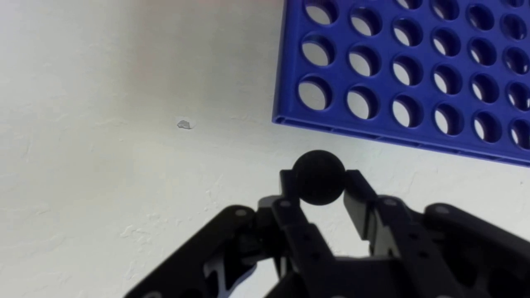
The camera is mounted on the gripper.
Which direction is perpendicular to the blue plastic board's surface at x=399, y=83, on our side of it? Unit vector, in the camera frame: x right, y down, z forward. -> (0.22, -0.21, -0.95)
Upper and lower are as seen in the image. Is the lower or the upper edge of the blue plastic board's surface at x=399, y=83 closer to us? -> the lower edge
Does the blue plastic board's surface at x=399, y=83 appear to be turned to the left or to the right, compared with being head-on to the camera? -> to the right
